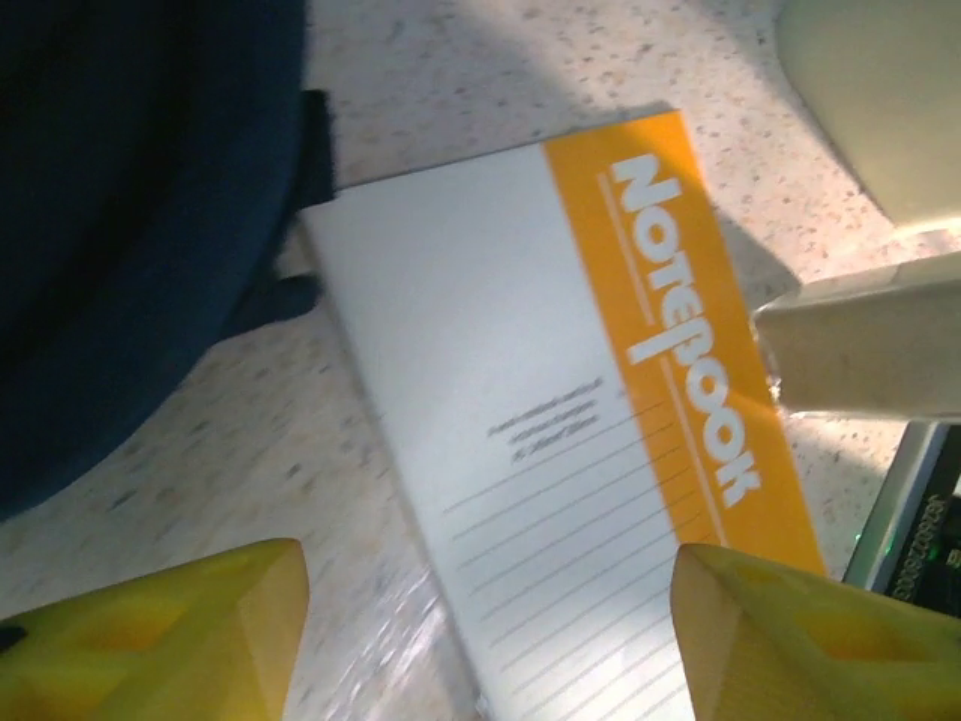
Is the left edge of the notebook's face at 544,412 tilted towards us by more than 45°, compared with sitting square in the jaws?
no
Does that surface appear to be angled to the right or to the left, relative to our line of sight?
to the right
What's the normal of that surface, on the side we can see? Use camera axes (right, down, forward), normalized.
(0.39, -0.06, -0.92)
